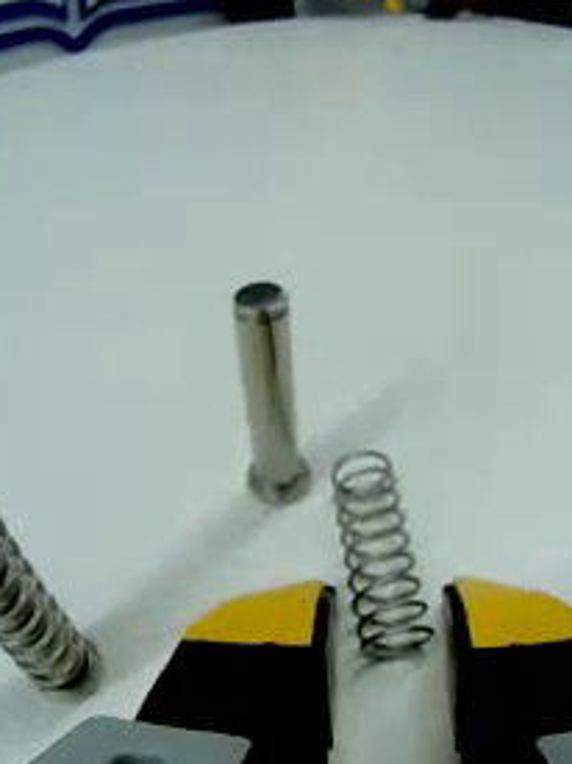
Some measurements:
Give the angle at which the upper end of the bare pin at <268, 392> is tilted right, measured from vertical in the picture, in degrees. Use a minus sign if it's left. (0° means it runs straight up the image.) -7
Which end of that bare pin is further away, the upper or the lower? Lower
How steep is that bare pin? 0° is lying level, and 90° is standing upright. 89°
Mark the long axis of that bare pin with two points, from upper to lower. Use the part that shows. <257, 282> and <282, 501>
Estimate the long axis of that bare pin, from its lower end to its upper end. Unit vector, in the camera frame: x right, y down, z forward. x=-0.07, y=-0.76, z=-0.65
